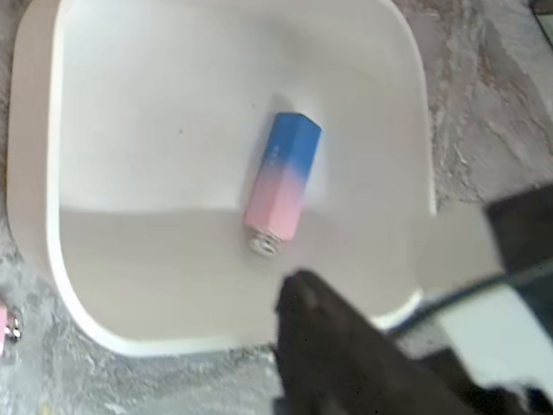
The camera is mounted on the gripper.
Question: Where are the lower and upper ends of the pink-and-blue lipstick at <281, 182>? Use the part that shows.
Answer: <261, 253> and <301, 113>

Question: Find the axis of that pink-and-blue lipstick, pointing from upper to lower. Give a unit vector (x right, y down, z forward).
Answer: [-0.33, 0.92, -0.18]

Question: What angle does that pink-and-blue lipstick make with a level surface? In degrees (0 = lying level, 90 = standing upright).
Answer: 2 degrees

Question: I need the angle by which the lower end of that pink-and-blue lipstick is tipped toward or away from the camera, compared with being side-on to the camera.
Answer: Toward the camera by 13 degrees

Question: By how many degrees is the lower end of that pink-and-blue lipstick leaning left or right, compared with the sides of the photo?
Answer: Left by 16 degrees

